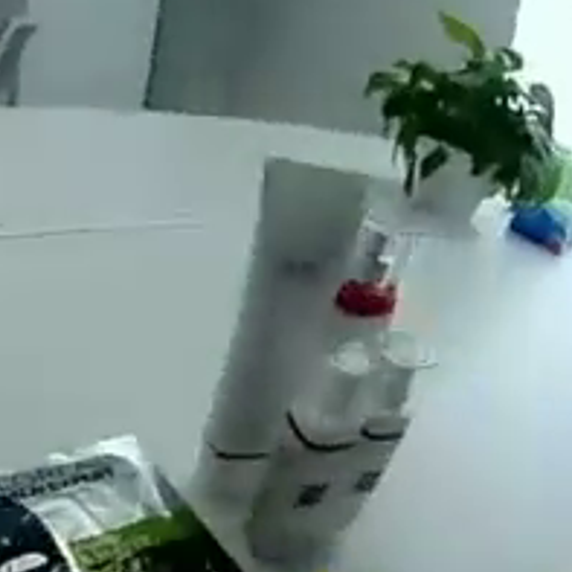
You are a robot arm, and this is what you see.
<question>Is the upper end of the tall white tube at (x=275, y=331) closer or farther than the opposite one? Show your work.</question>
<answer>Ends: upper (x=327, y=164); lower (x=213, y=495)
Axis, lower to upper (right, down, forward): x=0.30, y=-0.89, z=-0.34
Result: closer</answer>
